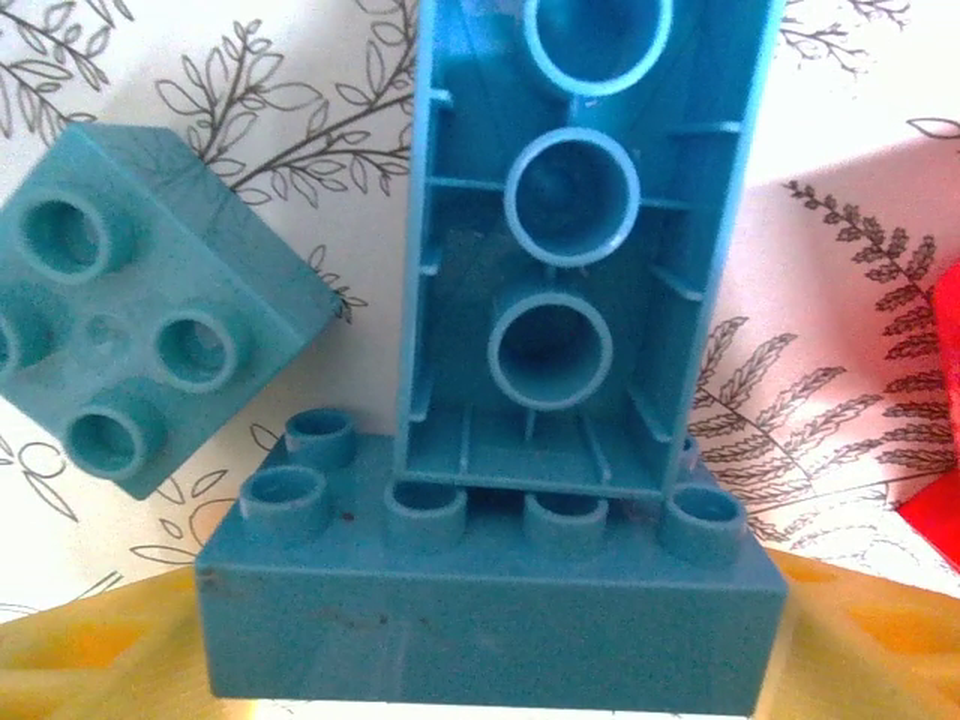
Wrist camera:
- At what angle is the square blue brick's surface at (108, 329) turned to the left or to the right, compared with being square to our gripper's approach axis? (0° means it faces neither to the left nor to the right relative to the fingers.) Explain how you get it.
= Normal (right, down, forward): [0.01, 0.33, -0.94]
Fingers: [0.01, -0.43, 0.90]
Result: To the right by 1 deg.
